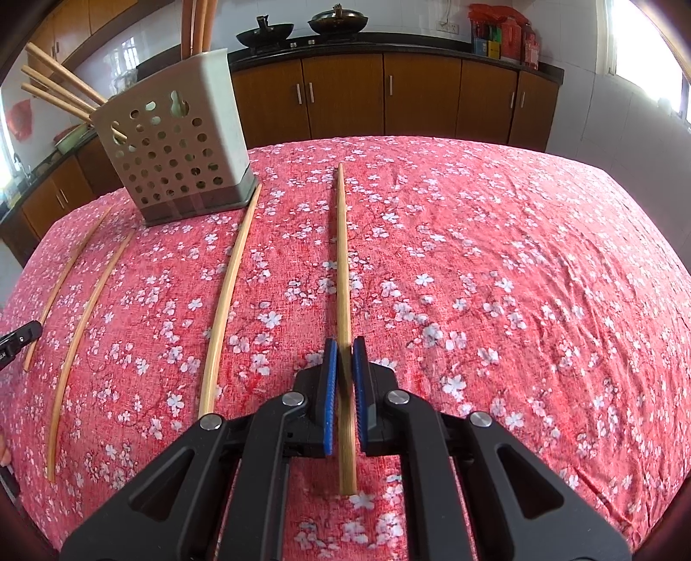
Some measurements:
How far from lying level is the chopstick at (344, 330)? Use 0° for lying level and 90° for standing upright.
0°.
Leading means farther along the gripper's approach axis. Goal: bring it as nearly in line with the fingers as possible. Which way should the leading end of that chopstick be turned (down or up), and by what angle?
Turn it down by 35°.
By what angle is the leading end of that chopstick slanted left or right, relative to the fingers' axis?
Left by 2°.
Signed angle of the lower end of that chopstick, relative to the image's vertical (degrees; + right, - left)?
1
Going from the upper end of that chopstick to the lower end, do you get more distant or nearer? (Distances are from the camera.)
Nearer.
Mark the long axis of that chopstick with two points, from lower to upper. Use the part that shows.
(348, 495) and (340, 163)
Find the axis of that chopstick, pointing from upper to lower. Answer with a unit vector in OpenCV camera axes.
[0.02, 0.76, -0.65]
